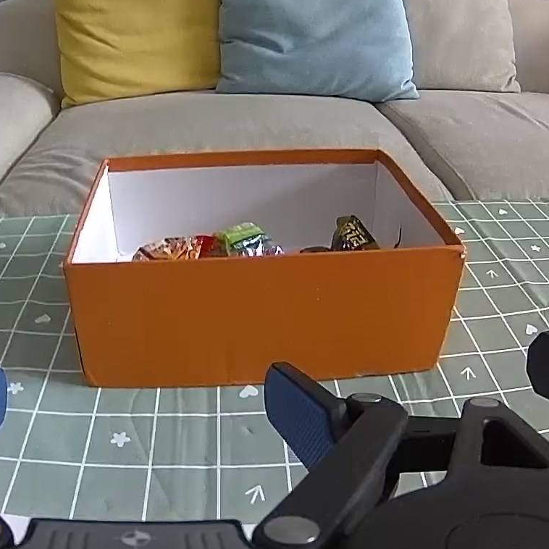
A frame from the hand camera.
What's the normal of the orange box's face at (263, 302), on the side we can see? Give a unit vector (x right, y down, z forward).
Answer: (0.13, 0.54, -0.83)
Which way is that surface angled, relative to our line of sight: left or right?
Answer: right
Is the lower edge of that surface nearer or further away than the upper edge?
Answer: further away
